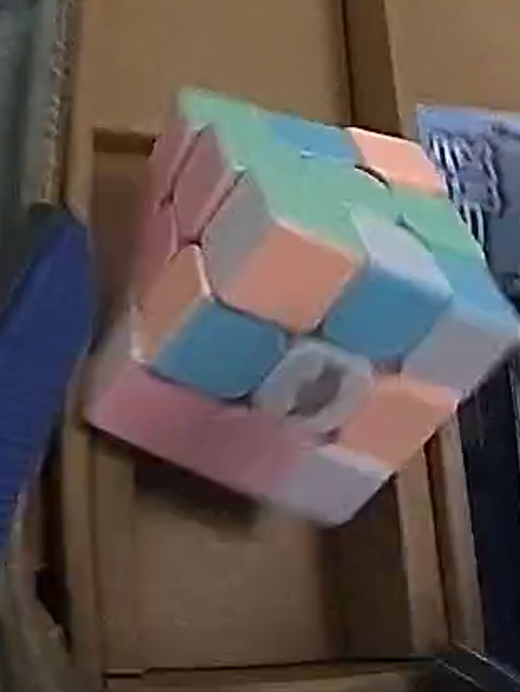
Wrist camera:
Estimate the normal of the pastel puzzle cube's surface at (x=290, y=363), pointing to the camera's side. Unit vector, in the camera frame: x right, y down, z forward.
x=0.11, y=0.62, z=-0.78

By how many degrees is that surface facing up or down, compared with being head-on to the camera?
Down by 39 degrees.

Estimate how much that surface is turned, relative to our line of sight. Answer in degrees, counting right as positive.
10

